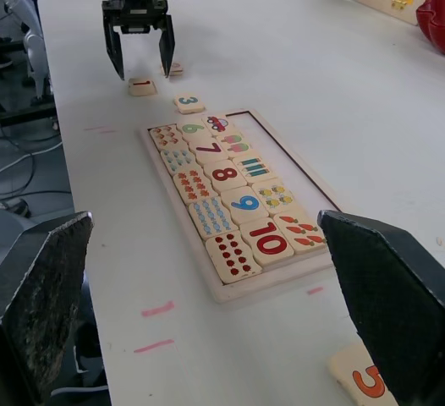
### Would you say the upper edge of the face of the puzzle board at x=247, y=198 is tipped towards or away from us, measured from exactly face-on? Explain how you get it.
Normal (right, down, forward): [0.13, -0.70, -0.70]
Result: Away.

